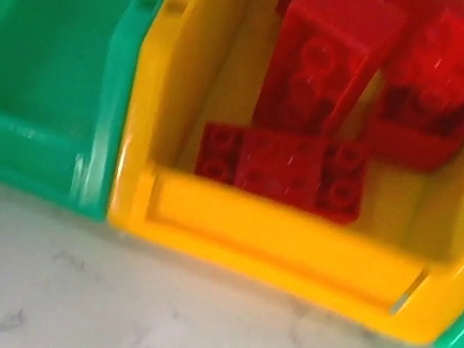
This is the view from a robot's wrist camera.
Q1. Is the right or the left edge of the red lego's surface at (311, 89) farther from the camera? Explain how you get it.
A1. Normal (right, down, forward): (-0.51, 0.66, -0.55)
Result: left

